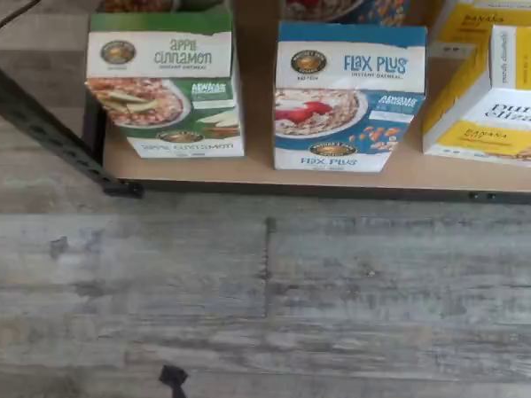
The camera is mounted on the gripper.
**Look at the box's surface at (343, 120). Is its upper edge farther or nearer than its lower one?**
nearer

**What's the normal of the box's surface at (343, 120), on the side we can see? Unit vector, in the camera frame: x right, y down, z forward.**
[-0.05, 0.95, -0.31]

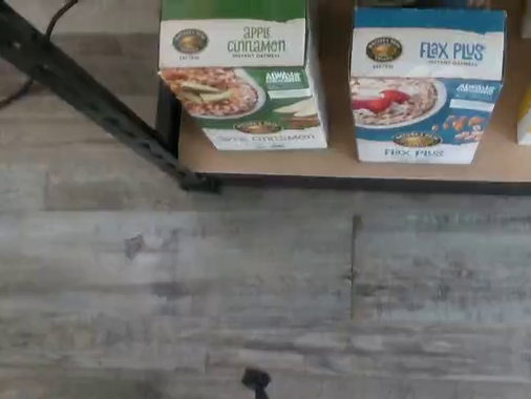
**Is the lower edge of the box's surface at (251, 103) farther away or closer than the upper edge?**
farther away

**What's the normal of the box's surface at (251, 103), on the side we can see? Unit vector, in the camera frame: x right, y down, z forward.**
[-0.03, 0.97, -0.26]

